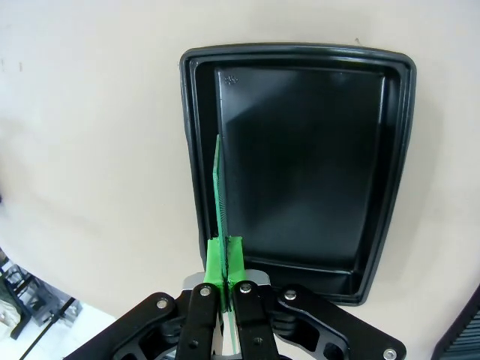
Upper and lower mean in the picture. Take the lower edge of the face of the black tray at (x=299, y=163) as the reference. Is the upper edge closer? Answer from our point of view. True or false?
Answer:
true
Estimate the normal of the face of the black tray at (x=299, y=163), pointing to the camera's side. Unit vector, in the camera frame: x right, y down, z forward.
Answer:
(-0.28, 0.40, -0.87)
